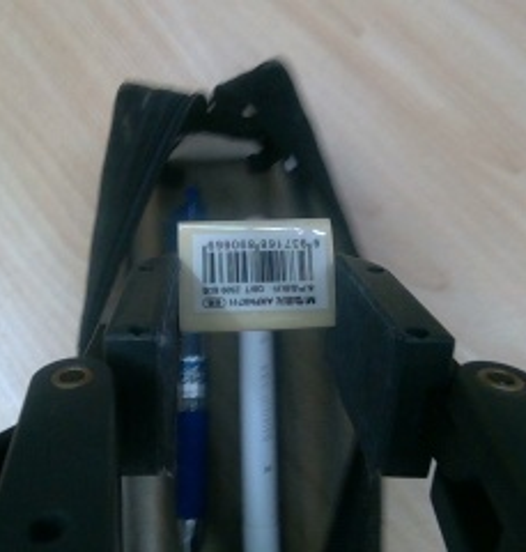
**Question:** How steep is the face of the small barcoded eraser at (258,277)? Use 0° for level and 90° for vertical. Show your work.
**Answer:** Normal (right, down, forward): (0.15, -0.01, -0.99)
Up: (0.07, -0.26, -0.96)
Result: 15 degrees.

